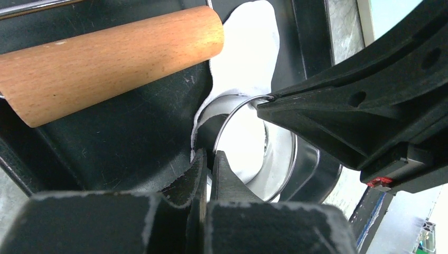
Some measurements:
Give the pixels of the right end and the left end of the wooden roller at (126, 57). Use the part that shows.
(222, 26) and (4, 98)
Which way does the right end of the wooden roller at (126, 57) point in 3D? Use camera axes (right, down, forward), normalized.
[0.75, -0.46, 0.48]
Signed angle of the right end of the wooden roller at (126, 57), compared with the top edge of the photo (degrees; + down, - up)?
-18
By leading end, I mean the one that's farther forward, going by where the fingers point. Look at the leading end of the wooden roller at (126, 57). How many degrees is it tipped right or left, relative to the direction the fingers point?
48° right
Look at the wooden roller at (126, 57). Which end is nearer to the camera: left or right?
left
